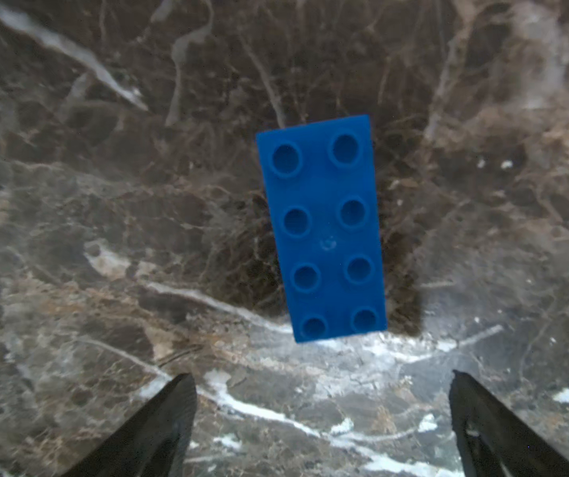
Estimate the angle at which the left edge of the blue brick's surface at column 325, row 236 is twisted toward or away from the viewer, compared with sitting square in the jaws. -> 0 degrees
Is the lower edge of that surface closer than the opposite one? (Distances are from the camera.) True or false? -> false
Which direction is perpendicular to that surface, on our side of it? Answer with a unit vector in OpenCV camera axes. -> (-0.13, 0.27, -0.95)
